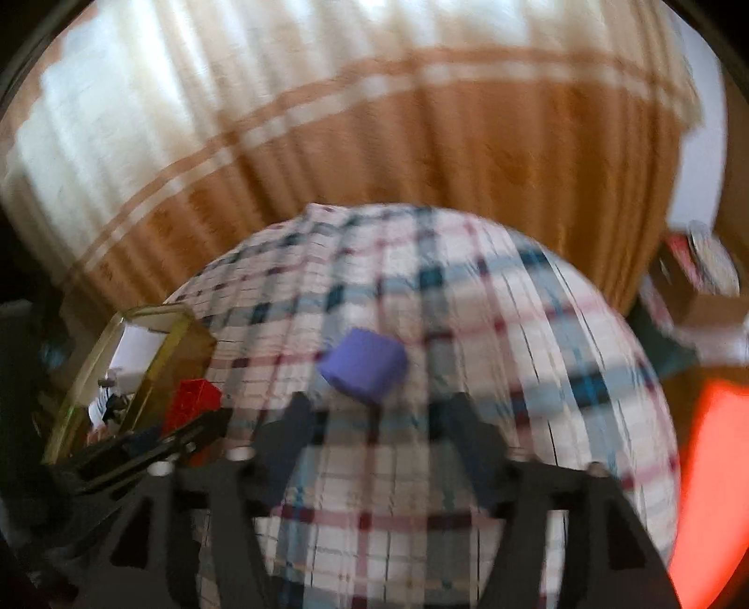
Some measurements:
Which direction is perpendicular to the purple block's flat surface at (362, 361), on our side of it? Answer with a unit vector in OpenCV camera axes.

x=-0.27, y=-0.67, z=-0.69

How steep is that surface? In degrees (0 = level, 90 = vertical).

5 degrees

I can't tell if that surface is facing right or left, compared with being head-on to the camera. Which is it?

Left

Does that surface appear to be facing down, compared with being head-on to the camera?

No

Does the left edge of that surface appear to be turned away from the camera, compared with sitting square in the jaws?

Yes

